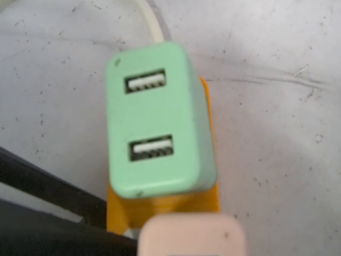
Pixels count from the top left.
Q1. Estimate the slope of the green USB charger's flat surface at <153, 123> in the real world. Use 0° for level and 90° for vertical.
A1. 3 degrees

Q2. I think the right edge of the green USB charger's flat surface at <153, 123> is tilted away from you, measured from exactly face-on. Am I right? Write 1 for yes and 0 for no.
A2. 0

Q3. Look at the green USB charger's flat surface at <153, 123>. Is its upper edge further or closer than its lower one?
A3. further

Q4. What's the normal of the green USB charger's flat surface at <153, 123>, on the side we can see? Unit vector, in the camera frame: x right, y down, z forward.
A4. [-0.23, -0.22, -0.95]

